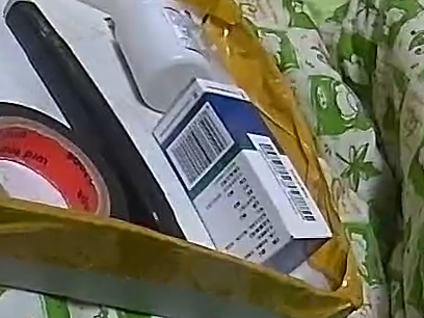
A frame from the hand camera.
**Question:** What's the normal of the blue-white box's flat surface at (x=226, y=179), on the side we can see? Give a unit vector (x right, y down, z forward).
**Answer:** (-0.61, -0.05, -0.79)

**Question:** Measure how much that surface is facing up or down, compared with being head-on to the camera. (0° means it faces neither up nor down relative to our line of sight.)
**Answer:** 2 degrees up

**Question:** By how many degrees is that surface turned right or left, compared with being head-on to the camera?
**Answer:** 36 degrees left

